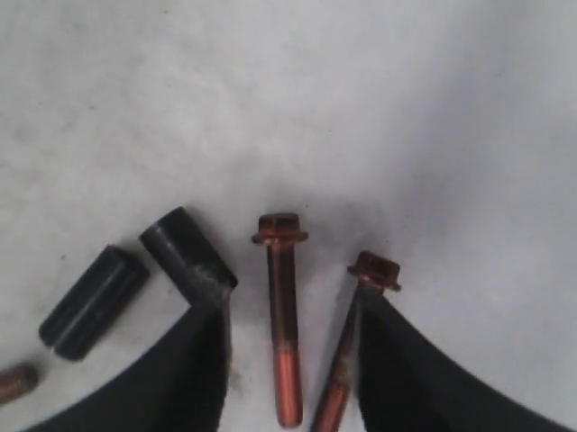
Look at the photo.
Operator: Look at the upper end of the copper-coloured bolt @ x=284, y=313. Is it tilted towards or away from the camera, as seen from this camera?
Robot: Towards.
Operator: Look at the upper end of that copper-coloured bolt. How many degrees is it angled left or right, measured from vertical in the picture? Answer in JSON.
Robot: {"direction": "left", "degrees": 4}
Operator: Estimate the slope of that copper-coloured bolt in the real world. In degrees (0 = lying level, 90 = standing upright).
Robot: 5 degrees.
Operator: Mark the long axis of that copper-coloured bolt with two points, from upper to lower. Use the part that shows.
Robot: x=277, y=213 and x=291, y=428
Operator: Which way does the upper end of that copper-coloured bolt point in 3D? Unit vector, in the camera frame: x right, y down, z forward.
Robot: x=-0.06, y=-0.99, z=-0.08
